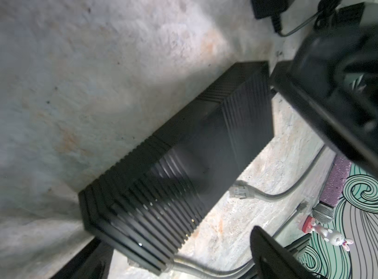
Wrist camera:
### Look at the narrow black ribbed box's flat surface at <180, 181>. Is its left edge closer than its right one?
yes

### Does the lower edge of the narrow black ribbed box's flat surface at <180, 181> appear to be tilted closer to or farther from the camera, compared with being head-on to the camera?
farther from the camera

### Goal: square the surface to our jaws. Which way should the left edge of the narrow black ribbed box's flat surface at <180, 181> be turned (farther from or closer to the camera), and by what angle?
turn it farther from the camera by 33°

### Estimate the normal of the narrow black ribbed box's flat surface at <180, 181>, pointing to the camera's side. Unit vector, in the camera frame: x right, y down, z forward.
(0.59, 0.22, -0.78)

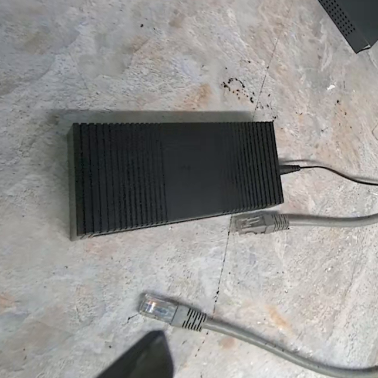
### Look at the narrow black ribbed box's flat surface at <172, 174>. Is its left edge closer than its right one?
yes

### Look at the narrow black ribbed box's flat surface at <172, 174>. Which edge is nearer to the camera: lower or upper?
the lower edge

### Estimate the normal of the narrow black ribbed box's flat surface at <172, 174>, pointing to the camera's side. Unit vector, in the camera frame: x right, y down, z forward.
(0.29, -0.15, -0.95)

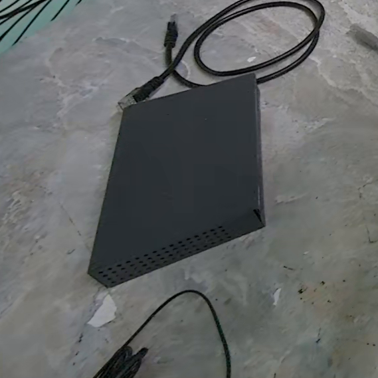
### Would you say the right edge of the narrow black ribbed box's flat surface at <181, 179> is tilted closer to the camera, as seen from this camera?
yes

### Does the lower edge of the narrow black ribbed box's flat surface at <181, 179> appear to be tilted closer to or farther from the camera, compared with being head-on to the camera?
closer to the camera

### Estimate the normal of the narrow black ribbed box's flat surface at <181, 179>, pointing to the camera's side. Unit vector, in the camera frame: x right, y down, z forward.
(-0.43, -0.58, -0.70)

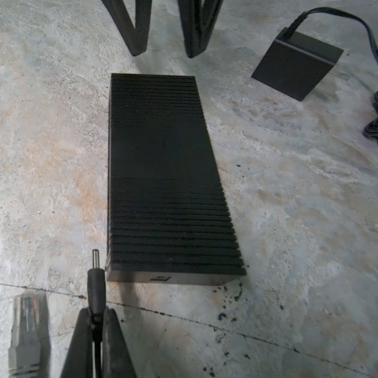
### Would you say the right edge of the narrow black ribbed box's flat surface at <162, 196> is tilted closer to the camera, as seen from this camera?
no

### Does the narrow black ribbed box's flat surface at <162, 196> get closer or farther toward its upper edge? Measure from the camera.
farther

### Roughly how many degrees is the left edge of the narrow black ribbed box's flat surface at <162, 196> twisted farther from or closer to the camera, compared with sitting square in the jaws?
0°

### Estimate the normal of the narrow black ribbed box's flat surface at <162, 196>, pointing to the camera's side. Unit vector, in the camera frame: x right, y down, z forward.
(0.34, -0.51, -0.79)

